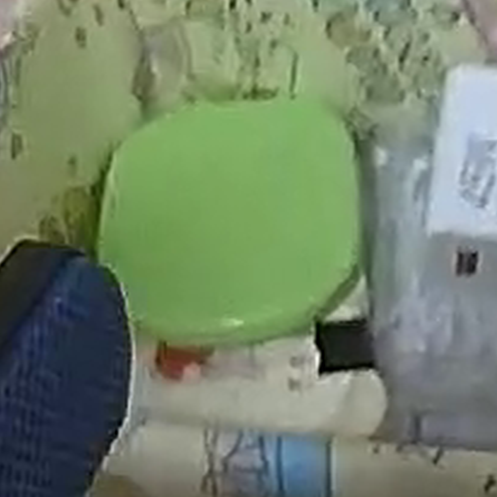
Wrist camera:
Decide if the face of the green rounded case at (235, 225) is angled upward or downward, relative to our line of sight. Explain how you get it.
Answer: Normal (right, down, forward): [-0.21, -0.65, -0.73]
Result: Up
